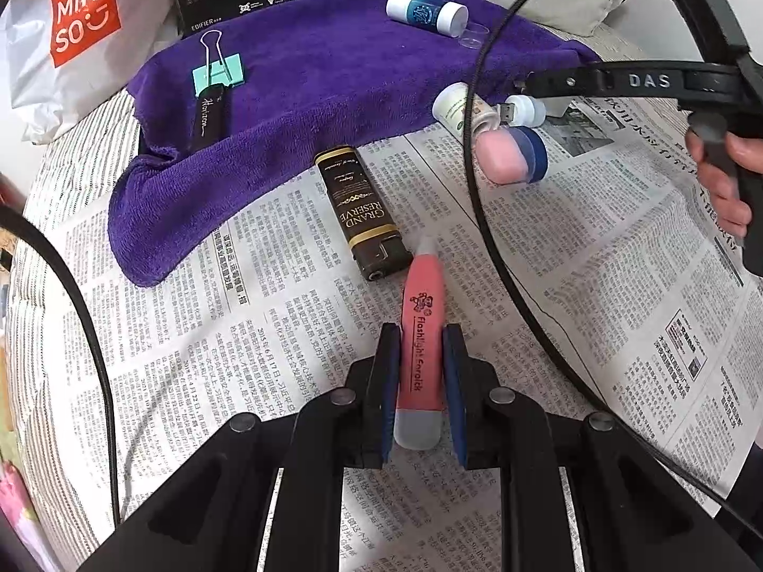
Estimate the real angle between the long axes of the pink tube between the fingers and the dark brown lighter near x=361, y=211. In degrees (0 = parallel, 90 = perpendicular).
30 degrees.
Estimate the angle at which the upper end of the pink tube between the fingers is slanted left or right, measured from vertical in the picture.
Right by 2 degrees.
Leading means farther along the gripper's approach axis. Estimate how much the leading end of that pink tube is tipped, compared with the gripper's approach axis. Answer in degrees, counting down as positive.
-42
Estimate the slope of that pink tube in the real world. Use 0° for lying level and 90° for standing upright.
1 degree.
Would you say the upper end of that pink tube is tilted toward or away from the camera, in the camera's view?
Away.
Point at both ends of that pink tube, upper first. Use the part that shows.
x=426, y=237 and x=417, y=449
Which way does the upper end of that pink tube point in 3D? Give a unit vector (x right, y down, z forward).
x=0.10, y=-0.90, z=0.43
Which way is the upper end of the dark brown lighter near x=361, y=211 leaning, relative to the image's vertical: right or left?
Left.
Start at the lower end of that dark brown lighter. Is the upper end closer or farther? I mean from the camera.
Farther.
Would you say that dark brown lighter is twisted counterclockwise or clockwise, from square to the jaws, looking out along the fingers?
Counterclockwise.
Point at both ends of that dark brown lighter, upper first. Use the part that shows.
x=330, y=148 and x=393, y=275
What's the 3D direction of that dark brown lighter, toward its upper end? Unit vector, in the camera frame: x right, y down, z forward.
x=-0.41, y=-0.84, z=0.36
